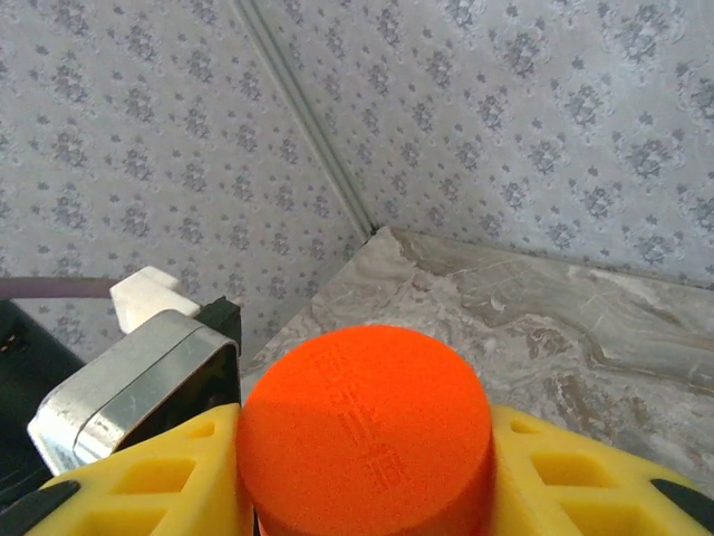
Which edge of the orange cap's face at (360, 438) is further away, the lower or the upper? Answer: upper
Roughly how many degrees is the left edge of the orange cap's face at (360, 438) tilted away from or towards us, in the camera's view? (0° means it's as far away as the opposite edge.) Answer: away by 5°
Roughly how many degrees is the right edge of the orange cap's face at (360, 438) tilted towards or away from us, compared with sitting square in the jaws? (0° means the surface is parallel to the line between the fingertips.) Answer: towards by 3°
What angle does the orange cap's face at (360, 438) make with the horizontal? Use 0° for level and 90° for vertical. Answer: 21°
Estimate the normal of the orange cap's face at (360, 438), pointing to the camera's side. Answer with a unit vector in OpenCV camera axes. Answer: (-0.08, -0.78, -0.62)
